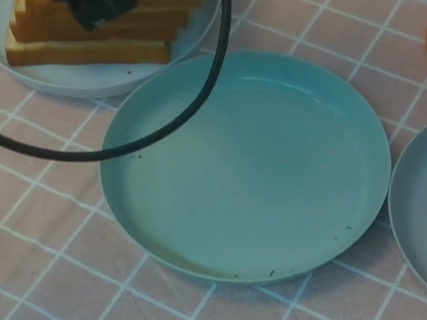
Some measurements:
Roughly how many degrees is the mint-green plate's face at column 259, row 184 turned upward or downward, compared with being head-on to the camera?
up by 38 deg
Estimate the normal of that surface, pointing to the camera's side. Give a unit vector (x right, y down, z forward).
[-0.04, -0.63, -0.77]
